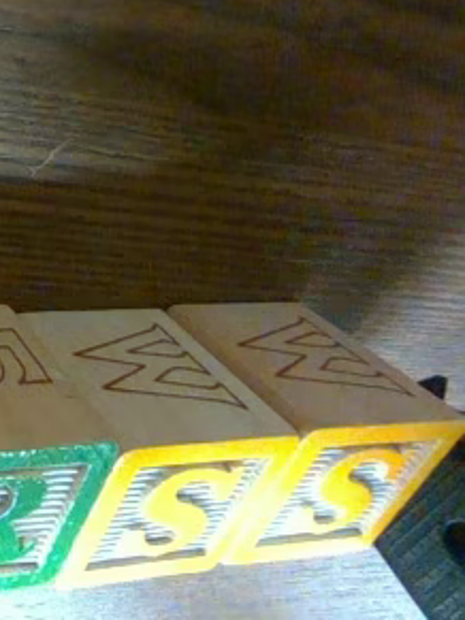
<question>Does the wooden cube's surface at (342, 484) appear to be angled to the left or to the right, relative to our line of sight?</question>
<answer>to the right</answer>
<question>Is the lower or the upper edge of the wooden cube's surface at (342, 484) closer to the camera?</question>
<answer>the upper edge</answer>
